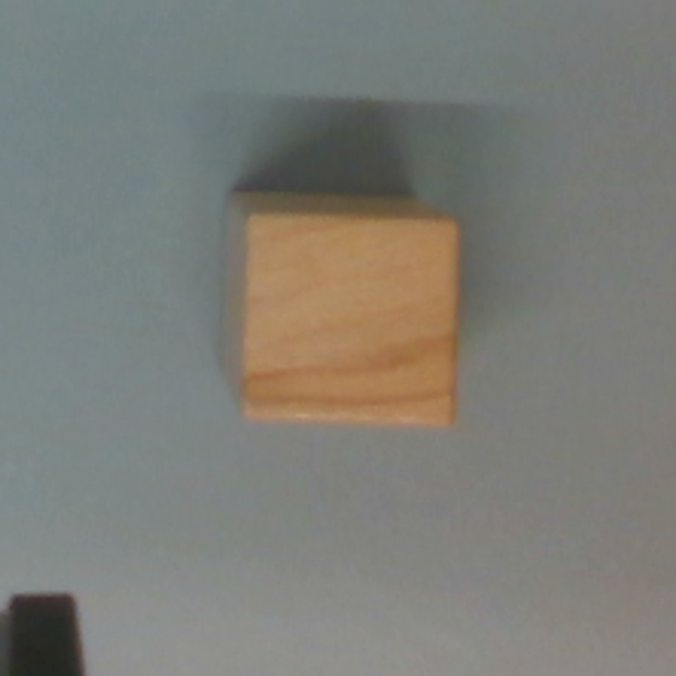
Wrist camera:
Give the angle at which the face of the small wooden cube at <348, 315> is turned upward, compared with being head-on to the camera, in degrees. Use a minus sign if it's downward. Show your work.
Normal (right, down, forward): x=0.15, y=0.19, z=-0.97
Result: -11
